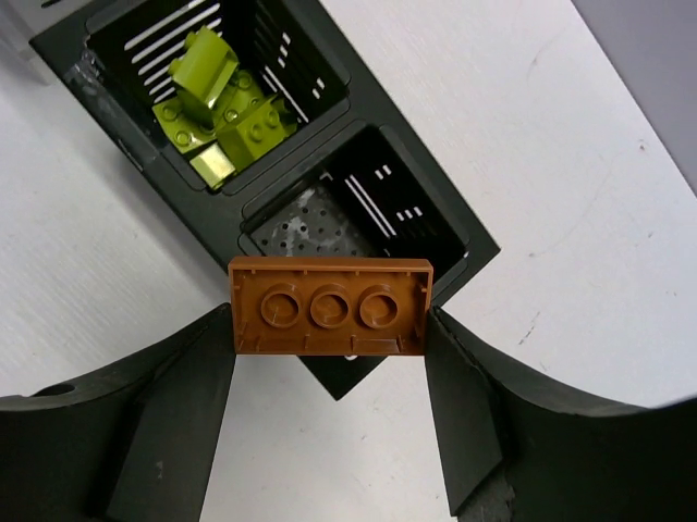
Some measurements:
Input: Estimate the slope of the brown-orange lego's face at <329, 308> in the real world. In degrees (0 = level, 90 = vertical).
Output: 19°.
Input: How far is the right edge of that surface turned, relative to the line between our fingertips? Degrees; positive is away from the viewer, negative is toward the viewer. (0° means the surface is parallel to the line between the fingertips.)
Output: 2
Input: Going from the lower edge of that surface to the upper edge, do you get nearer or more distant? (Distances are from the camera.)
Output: Nearer.
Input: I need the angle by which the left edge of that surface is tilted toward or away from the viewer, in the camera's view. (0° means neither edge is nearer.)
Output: 0°.
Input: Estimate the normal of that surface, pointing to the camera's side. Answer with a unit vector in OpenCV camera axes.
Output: (0.04, 0.24, -0.97)
